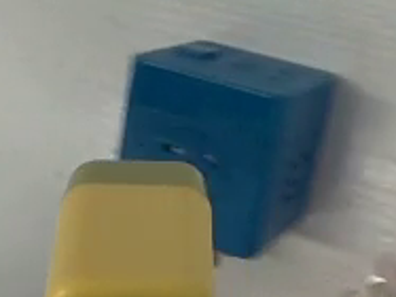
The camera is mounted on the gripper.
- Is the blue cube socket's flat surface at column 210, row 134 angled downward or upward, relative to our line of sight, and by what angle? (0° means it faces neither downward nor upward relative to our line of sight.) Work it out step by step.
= Normal (right, down, forward): x=-0.40, y=0.21, z=-0.89
Result: downward by 12 degrees
